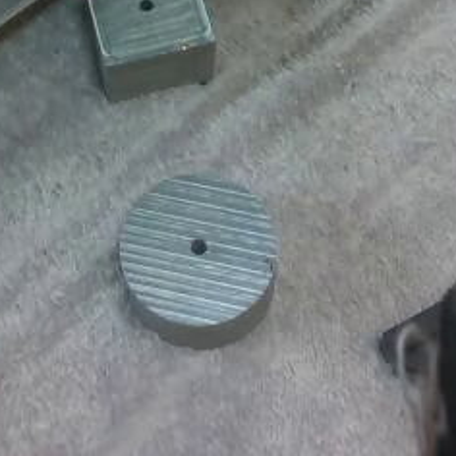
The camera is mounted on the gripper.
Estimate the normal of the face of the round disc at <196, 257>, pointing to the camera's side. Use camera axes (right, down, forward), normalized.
x=0.00, y=-0.32, z=-0.95

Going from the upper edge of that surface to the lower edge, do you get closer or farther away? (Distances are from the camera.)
closer

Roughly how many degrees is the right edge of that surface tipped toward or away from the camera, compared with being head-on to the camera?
toward by 2°

